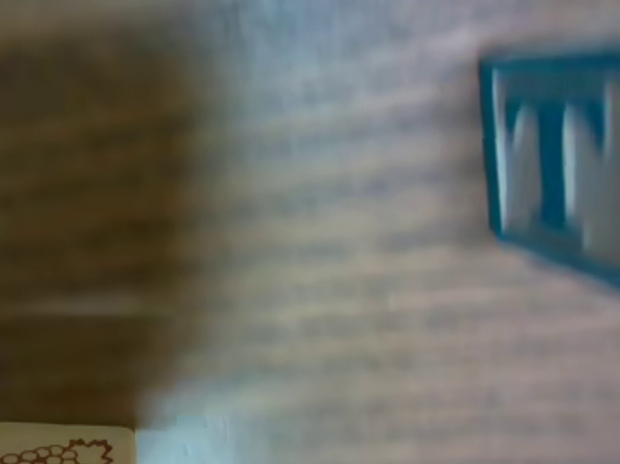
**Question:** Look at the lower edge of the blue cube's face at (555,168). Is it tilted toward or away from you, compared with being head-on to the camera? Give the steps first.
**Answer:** Normal (right, down, forward): [-0.95, 0.24, -0.21]
Result: Away

